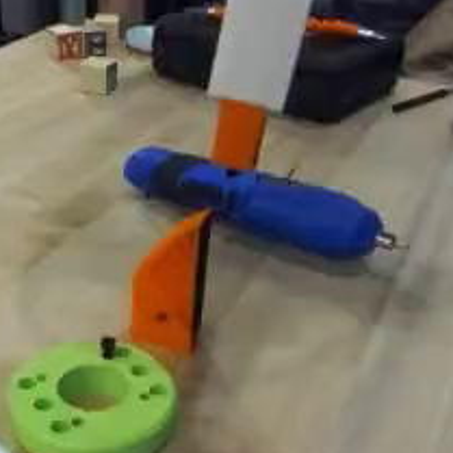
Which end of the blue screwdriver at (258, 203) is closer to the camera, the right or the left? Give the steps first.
Ends: left (125, 162); right (395, 245)
Axis, right to left (right, down, forward): [-0.86, -0.29, 0.42]
Result: right

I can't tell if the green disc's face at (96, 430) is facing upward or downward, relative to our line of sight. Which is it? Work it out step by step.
Normal (right, down, forward): [0.10, -0.87, -0.48]
Result: up

